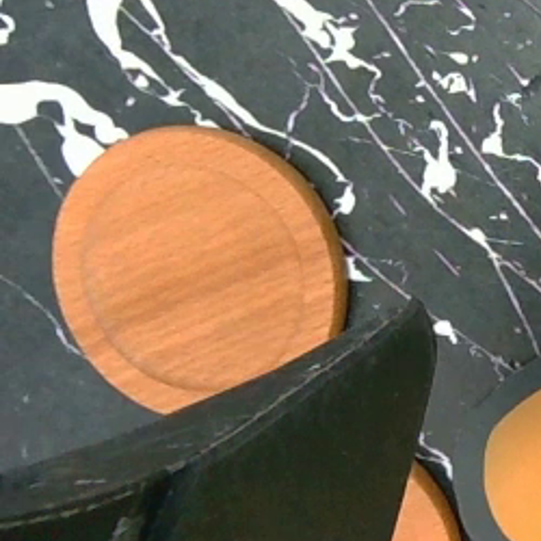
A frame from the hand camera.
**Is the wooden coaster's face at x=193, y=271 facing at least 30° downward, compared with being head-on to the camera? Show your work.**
Normal (right, down, forward): (-0.50, 0.22, -0.84)
Result: No.

